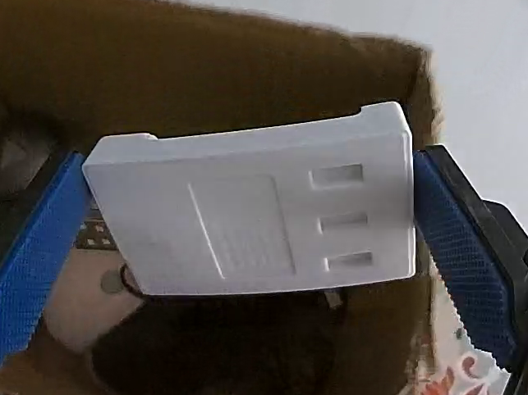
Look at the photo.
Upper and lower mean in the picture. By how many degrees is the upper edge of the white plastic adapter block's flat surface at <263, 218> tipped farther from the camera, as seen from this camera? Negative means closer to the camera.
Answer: -42
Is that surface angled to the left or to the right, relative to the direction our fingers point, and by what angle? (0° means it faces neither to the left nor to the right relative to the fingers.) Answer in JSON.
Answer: {"direction": "left", "degrees": 5}
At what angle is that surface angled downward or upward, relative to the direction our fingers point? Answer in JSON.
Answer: {"direction": "down", "degrees": 5}
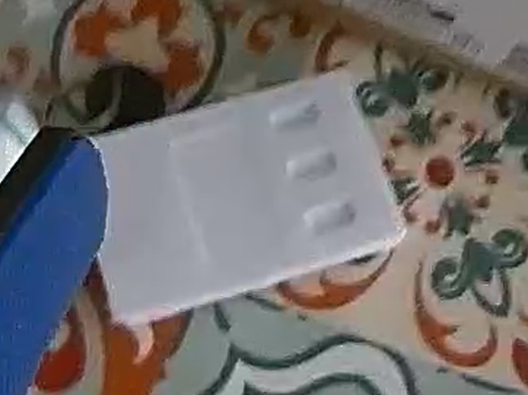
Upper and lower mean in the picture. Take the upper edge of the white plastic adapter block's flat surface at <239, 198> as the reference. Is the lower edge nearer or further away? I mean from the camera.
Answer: Nearer.
